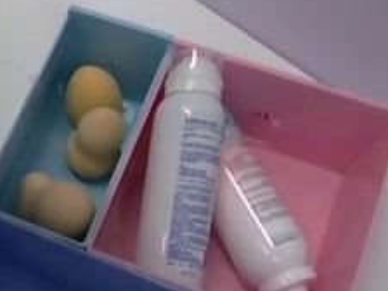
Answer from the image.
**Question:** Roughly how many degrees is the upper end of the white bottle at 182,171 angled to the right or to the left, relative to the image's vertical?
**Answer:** to the right by 9°

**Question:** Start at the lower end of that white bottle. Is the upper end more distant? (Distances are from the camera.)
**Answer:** yes

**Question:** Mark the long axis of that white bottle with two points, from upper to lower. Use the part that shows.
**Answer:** 200,51 and 164,284

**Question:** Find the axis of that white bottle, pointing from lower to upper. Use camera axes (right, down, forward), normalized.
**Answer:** (0.11, -0.95, 0.28)

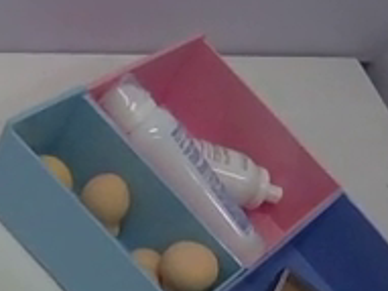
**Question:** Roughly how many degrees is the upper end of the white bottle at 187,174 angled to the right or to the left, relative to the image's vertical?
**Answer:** to the left by 40°

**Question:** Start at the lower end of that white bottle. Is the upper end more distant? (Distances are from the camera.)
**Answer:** no

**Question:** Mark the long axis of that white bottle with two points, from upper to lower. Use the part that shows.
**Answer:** 113,85 and 258,259

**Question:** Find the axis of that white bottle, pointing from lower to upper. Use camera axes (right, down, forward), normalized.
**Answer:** (-0.64, -0.75, -0.17)

